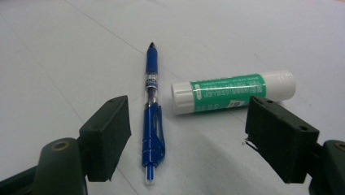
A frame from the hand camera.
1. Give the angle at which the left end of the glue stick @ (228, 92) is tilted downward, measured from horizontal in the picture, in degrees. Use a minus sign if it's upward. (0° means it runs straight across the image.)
10
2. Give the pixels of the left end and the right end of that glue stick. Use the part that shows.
(173, 101) and (295, 81)
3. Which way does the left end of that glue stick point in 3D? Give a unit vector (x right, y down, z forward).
(-0.98, 0.17, -0.06)
